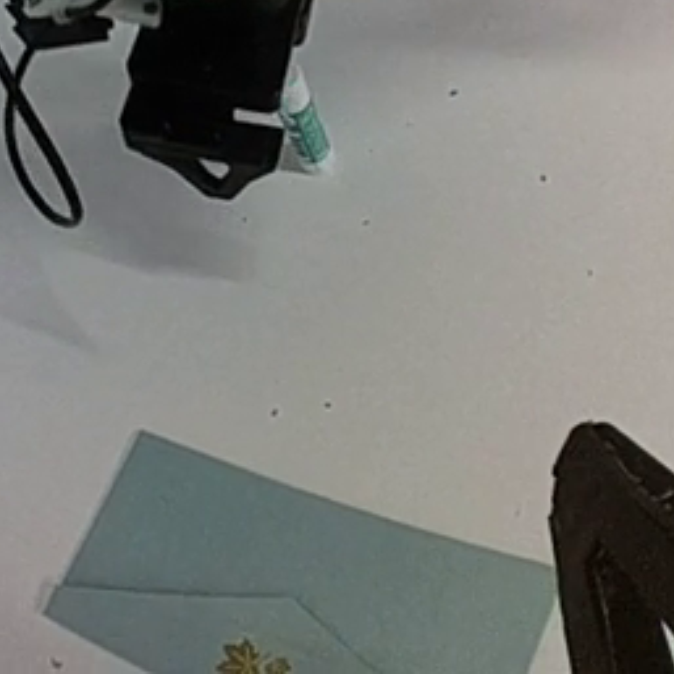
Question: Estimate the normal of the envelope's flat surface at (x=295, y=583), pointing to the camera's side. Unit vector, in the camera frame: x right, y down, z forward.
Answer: x=-0.20, y=-0.38, z=-0.90

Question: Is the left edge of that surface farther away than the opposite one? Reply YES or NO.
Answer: YES

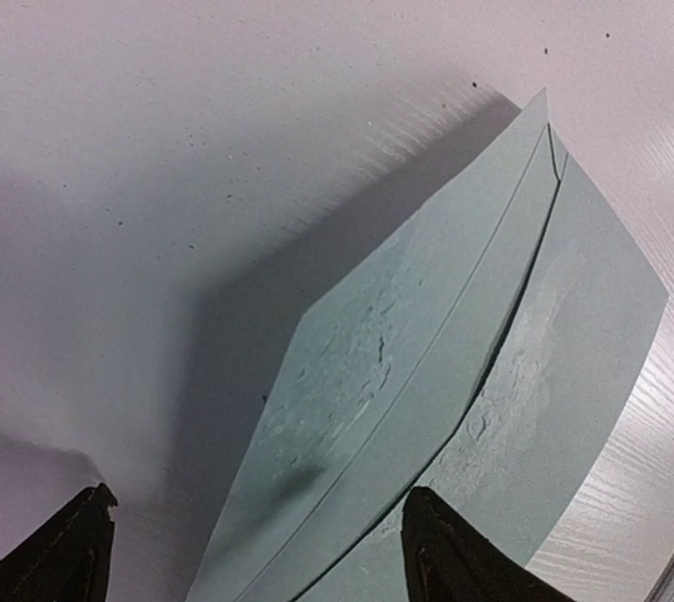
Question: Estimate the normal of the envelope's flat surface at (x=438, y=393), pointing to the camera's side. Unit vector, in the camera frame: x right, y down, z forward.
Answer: x=0.33, y=0.07, z=-0.94

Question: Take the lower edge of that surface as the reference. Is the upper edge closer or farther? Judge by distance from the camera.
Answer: Closer

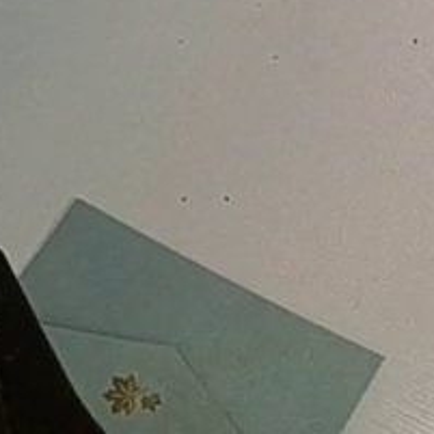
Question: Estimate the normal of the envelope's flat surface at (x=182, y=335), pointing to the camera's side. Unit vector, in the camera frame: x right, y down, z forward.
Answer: x=-0.09, y=-0.32, z=-0.94

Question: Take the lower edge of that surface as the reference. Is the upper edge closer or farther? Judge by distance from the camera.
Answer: Farther

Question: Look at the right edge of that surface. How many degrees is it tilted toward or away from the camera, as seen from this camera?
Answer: Toward by 7 deg

